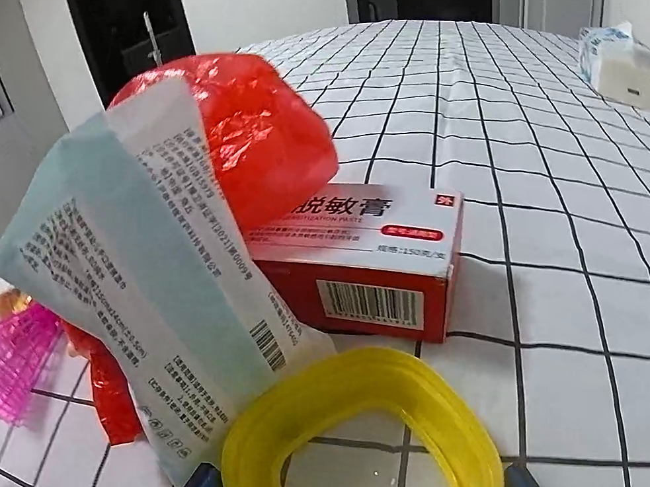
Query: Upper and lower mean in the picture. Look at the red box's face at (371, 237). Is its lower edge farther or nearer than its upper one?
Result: nearer
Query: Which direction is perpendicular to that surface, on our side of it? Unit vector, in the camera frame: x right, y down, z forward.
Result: [-0.17, -0.77, -0.62]
